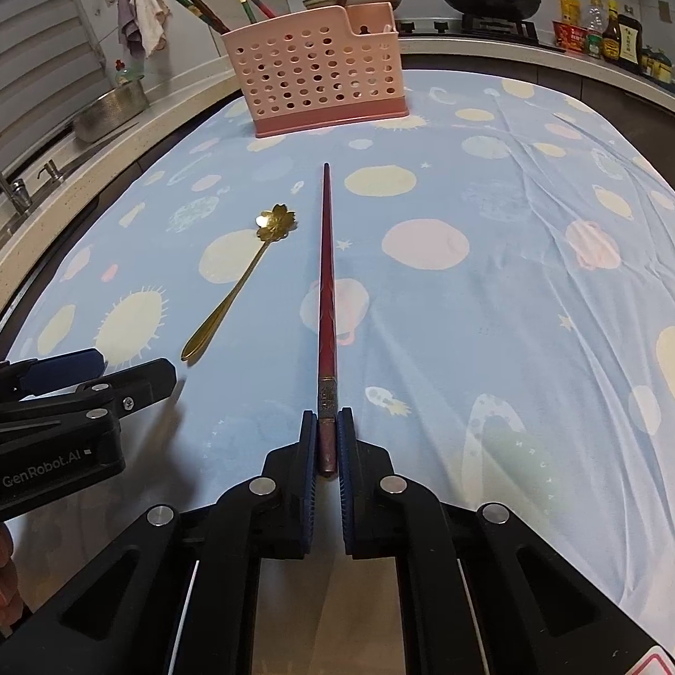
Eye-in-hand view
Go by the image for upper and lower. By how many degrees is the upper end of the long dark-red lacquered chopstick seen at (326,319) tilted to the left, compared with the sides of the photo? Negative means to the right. 0
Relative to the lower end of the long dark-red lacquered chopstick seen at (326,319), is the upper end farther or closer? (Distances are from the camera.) farther
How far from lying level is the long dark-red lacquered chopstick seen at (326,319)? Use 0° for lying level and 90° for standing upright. 1°
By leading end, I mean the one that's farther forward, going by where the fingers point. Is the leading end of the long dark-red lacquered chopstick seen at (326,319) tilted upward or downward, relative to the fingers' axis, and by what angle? 40° up
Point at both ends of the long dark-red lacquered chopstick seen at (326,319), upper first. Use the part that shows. (327,163) and (327,476)
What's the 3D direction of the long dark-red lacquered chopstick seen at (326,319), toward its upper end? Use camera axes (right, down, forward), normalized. [-0.02, -0.81, 0.58]
